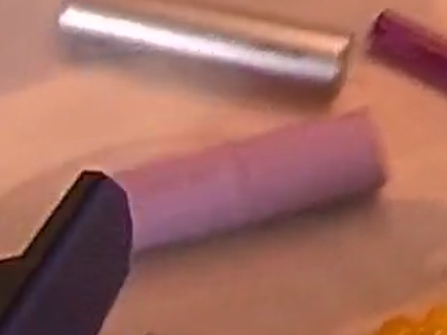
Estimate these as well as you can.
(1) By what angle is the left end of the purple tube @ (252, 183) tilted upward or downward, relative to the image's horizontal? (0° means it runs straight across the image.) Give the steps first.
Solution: Ends: left (122, 218); right (382, 146)
Result: down by 16 deg
